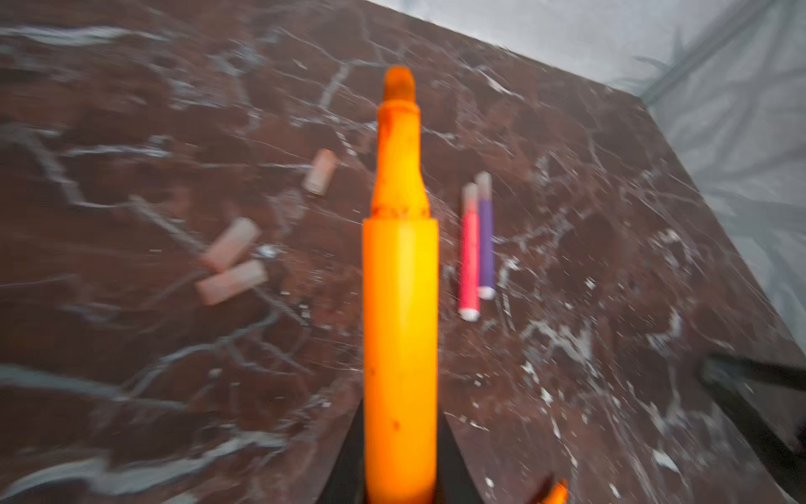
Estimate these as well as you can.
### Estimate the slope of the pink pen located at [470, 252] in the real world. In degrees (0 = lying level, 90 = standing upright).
0 deg

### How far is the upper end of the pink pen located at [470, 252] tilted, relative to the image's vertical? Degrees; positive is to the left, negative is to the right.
-1

